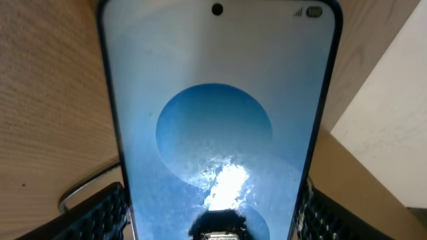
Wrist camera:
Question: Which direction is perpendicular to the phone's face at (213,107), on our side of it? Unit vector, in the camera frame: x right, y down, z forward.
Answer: [-0.02, 0.38, -0.93]

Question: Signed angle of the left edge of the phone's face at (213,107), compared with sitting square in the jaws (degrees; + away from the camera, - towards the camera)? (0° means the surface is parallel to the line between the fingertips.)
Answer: 0

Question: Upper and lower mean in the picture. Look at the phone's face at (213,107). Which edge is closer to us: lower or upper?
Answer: The upper edge

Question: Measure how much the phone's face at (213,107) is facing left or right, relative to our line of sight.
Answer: 1° left

